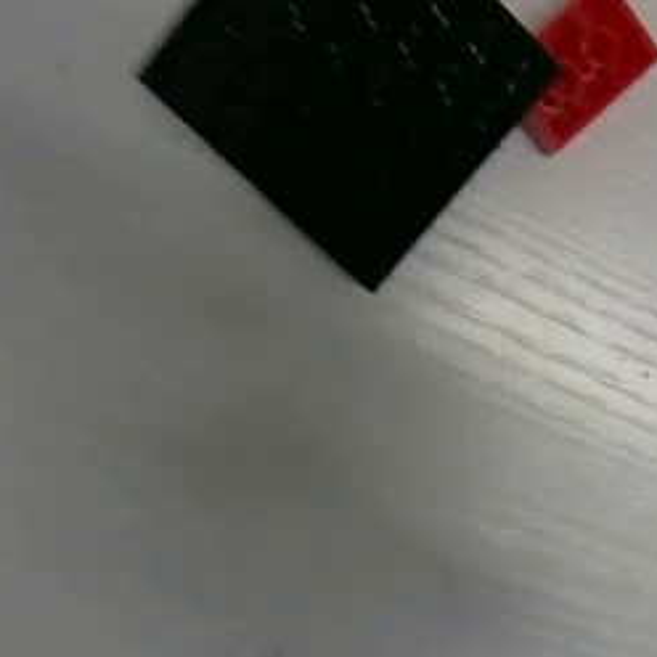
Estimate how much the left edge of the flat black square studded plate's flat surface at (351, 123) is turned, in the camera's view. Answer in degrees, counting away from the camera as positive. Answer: 3
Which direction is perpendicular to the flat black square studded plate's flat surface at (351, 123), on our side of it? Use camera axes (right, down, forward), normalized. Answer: [-0.08, 0.03, -1.00]
